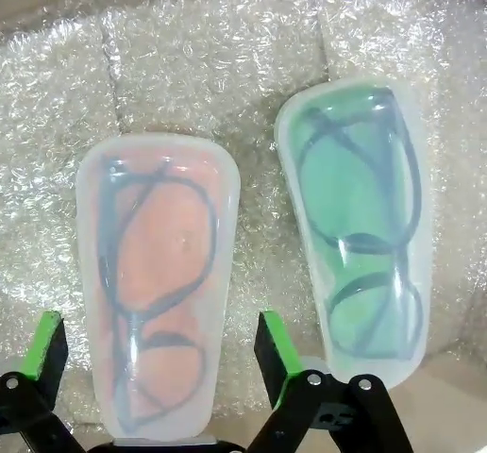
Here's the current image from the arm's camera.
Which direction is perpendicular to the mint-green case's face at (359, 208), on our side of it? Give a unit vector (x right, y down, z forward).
(0.06, 0.31, -0.95)
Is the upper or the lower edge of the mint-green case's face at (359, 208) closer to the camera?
Upper.
